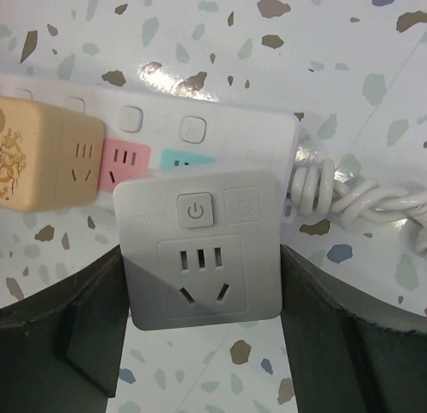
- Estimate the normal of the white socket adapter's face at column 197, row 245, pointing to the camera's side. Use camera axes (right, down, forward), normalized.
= (0.02, 0.21, -0.98)
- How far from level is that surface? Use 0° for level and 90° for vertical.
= 16 degrees.
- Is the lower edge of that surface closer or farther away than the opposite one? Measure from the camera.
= Farther away.
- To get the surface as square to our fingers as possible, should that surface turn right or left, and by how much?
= 0 degrees.
